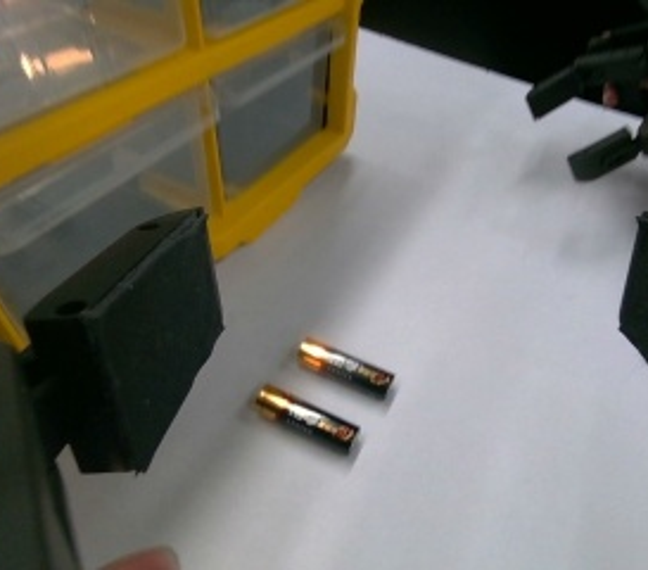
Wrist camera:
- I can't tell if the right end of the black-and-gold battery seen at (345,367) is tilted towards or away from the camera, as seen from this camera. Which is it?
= Towards
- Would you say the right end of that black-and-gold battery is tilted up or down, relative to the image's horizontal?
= Down
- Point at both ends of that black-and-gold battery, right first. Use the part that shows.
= (391,385) and (299,349)
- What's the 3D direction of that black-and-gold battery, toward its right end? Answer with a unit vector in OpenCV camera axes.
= x=0.89, y=0.33, z=-0.32
